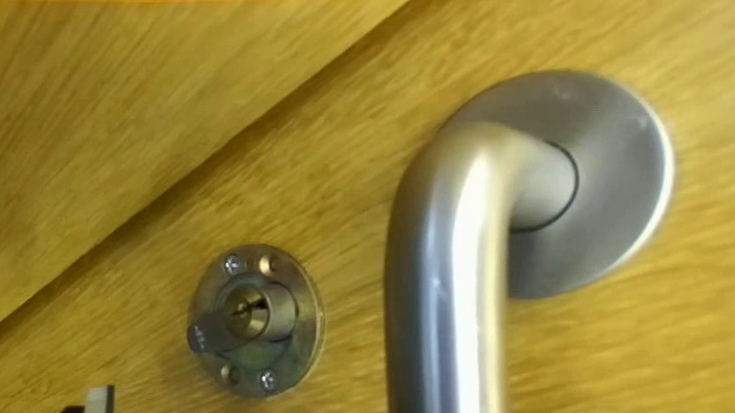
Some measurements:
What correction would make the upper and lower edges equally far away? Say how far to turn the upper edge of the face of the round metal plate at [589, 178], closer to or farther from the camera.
turn it 7° closer to the camera
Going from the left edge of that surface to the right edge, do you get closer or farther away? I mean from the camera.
closer
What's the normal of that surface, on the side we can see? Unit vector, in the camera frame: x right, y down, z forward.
[-0.43, -0.09, -0.90]
